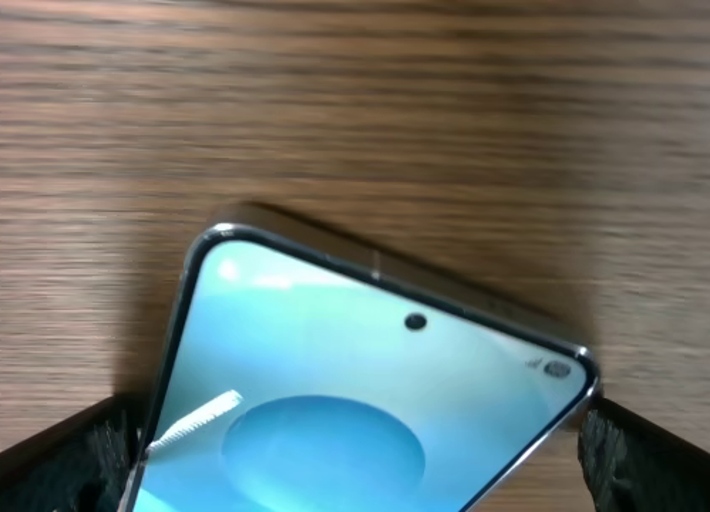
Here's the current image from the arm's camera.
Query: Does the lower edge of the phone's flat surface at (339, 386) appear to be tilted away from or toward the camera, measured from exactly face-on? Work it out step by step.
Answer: Normal (right, down, forward): x=-0.02, y=0.54, z=-0.84
Result: Away from the camera
